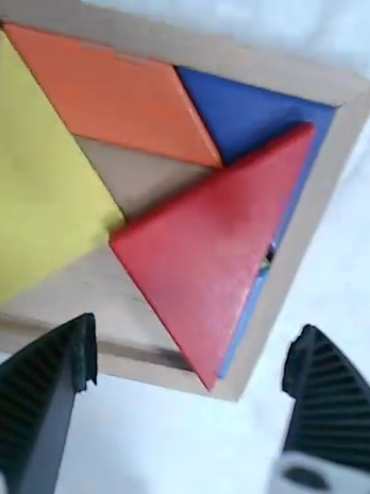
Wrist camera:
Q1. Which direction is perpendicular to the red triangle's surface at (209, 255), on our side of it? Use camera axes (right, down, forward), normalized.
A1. [0.13, 0.42, -0.90]

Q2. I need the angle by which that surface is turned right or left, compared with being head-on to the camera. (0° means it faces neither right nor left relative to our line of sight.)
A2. 11 degrees right.

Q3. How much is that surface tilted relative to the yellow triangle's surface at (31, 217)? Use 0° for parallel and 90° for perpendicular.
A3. 4 degrees.

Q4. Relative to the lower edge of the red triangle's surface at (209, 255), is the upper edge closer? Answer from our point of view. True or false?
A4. True.

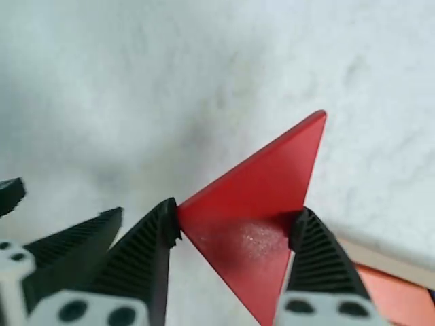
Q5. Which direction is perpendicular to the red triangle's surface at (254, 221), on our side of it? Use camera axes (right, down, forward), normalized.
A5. [0.07, 0.35, -0.93]

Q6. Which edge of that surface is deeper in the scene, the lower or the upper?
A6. The lower edge.

